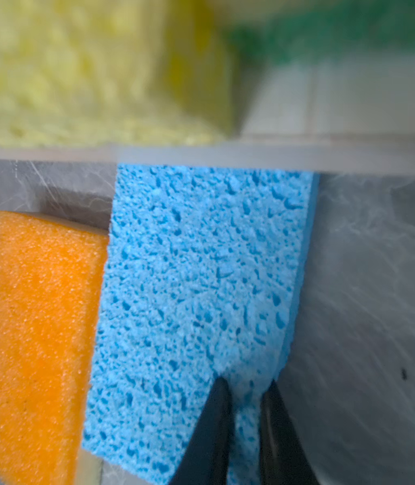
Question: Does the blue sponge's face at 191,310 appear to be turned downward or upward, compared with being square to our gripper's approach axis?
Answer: Upward.

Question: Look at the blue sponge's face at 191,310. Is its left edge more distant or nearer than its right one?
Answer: More distant.

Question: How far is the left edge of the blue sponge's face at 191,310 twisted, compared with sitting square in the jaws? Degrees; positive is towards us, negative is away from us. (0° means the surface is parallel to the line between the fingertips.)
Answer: -21

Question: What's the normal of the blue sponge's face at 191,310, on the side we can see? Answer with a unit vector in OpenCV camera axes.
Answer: (-0.47, 0.00, -0.88)

